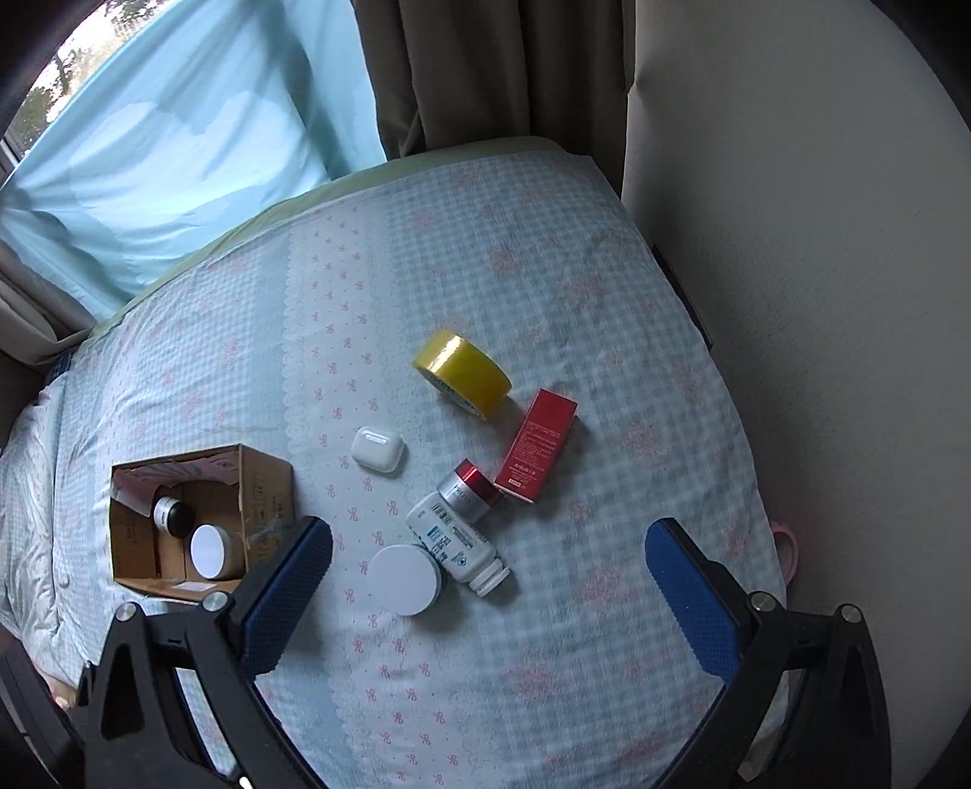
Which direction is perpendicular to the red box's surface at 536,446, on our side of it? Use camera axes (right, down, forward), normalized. x=-0.18, y=-0.36, z=-0.92
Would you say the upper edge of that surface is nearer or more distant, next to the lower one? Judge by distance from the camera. more distant
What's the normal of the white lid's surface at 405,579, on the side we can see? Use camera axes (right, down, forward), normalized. x=-0.10, y=-0.35, z=-0.93
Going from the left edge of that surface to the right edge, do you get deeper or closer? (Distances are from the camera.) closer
